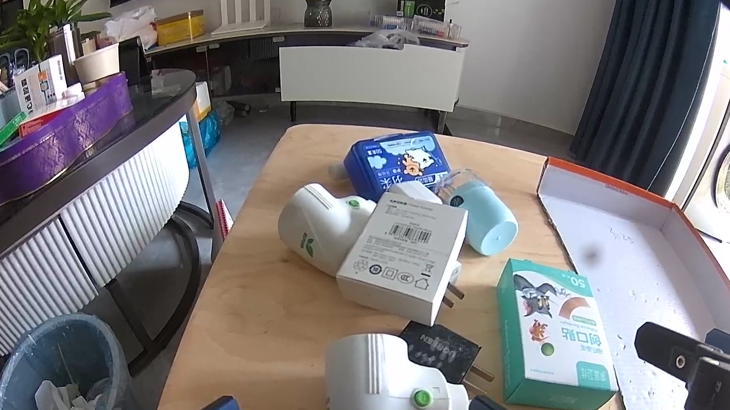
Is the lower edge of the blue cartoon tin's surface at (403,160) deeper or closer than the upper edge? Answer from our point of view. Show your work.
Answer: Normal (right, down, forward): x=0.38, y=-0.33, z=-0.86
Result: closer
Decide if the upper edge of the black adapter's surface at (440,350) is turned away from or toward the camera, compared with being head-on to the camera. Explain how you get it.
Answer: Normal (right, down, forward): x=0.05, y=-0.82, z=-0.57
Result: away
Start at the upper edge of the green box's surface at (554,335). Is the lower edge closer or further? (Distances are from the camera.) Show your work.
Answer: Normal (right, down, forward): x=0.05, y=-0.83, z=-0.56
Result: closer
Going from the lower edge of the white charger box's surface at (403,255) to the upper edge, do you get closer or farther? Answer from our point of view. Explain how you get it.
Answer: Normal (right, down, forward): x=-0.14, y=-0.74, z=-0.66
Result: farther
